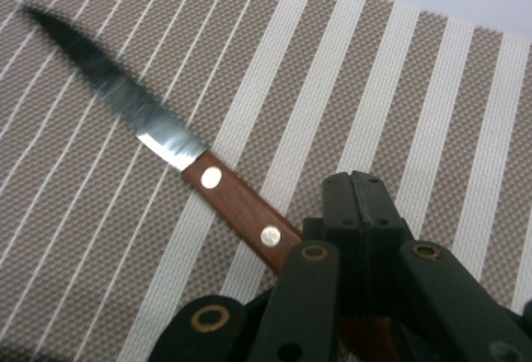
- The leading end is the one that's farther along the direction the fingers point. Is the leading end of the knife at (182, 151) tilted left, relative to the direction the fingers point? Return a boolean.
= true
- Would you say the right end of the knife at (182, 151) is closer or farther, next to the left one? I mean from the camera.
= closer
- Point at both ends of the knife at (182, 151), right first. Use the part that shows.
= (292, 256) and (30, 4)
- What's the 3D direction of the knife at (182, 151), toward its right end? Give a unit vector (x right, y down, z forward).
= [0.70, 0.65, -0.31]
